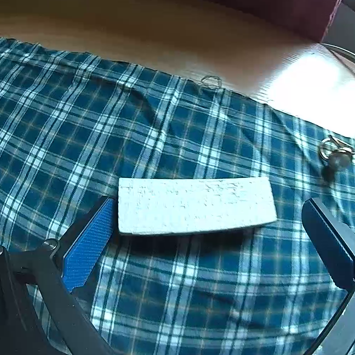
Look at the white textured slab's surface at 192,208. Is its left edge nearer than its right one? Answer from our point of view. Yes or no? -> yes
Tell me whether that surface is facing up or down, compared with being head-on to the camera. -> up
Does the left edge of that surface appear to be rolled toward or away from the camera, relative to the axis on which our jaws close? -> toward the camera
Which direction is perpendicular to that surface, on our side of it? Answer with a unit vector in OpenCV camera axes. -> (0.15, -0.35, -0.92)
